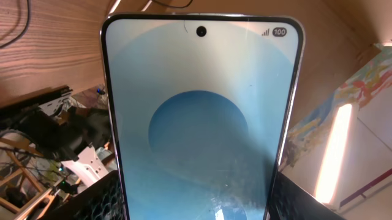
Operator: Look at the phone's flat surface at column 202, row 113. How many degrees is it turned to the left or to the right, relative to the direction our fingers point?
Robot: 1 deg left
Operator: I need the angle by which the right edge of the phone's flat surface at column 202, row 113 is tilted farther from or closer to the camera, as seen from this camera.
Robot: 0 deg
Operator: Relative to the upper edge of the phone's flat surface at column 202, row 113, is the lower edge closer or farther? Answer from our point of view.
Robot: farther
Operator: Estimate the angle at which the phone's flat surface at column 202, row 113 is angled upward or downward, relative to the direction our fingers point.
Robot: 7 deg up
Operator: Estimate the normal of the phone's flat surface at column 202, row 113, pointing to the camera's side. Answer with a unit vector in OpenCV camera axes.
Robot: [-0.03, 0.33, -0.94]
